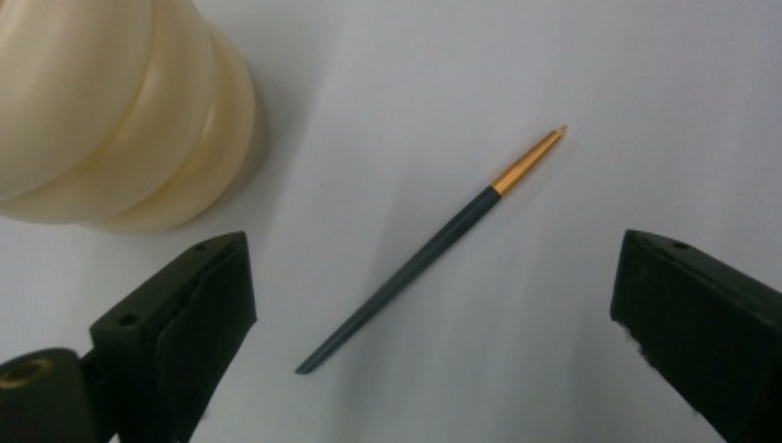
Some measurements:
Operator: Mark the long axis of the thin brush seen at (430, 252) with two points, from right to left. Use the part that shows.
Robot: (564, 127) and (298, 374)
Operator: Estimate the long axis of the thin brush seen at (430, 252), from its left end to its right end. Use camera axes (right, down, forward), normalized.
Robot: [0.73, -0.68, -0.04]
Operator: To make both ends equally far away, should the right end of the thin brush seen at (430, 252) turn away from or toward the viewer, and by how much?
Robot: Turn it away from the viewer by 1 deg
